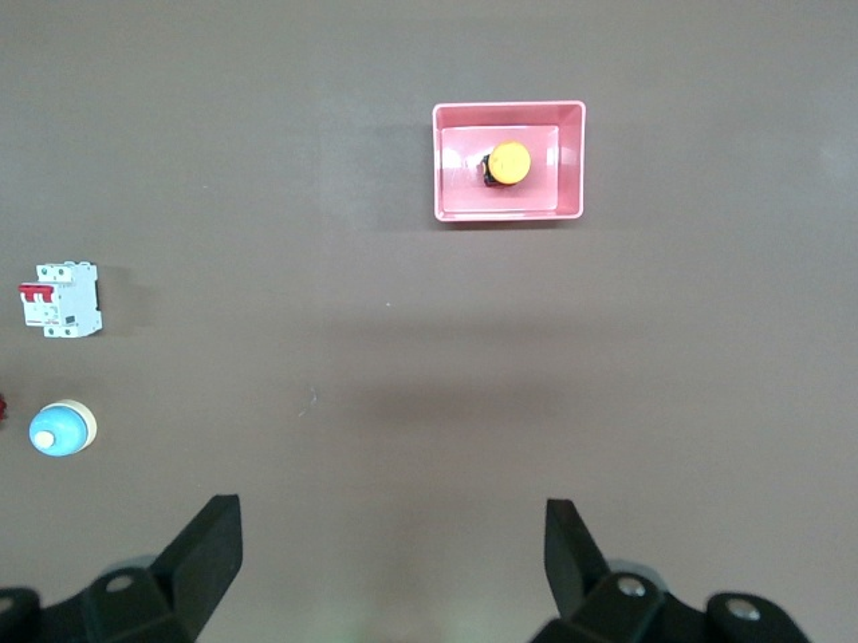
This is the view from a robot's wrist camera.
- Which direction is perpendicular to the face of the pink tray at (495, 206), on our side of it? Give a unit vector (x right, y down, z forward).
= x=0.00, y=0.20, z=-0.98
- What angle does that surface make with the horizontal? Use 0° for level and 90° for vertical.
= 1 deg
